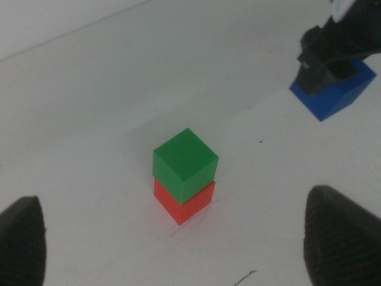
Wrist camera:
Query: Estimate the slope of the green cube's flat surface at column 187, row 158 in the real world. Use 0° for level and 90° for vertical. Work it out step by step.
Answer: Normal (right, down, forward): x=0.09, y=-0.55, z=-0.83
Up: x=0.05, y=-0.61, z=-0.79
Result: 4 deg
